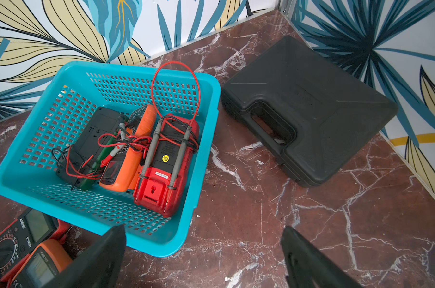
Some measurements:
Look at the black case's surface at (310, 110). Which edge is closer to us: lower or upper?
lower
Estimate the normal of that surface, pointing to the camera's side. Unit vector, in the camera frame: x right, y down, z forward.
x=-0.06, y=-0.34, z=-0.94
